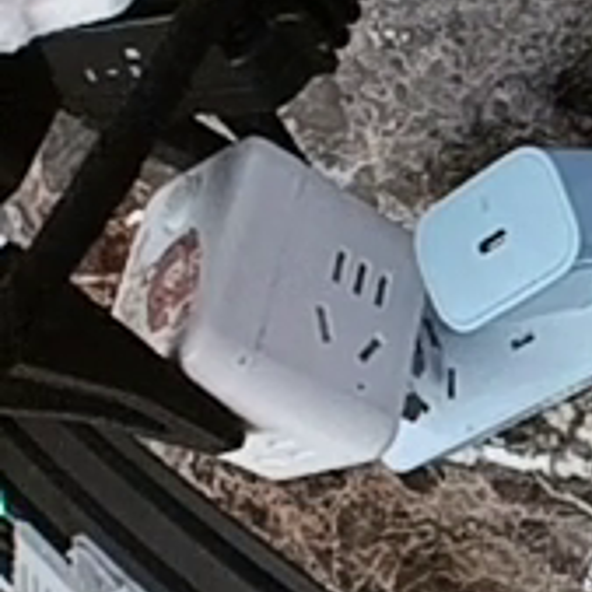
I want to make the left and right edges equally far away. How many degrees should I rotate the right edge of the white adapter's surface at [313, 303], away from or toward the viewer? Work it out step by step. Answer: Normal (right, down, forward): [0.55, -0.19, -0.82]
Result: Turn it toward the viewer by 35°
